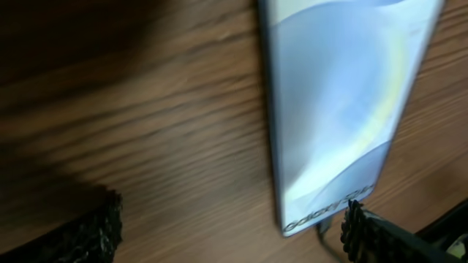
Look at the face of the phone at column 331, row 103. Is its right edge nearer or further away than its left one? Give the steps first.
Normal (right, down, forward): [0.36, 0.54, -0.76]
Result: Further away.
